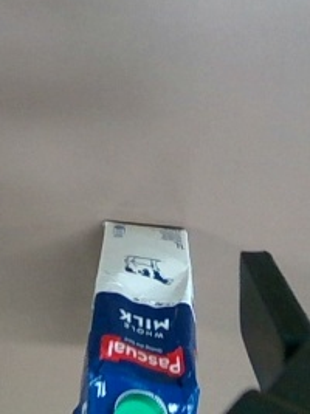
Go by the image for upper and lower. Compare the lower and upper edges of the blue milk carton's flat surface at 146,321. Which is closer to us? Lower.
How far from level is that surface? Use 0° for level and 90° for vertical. 85°.
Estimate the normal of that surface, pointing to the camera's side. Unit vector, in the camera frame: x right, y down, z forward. [0.16, -0.87, -0.47]
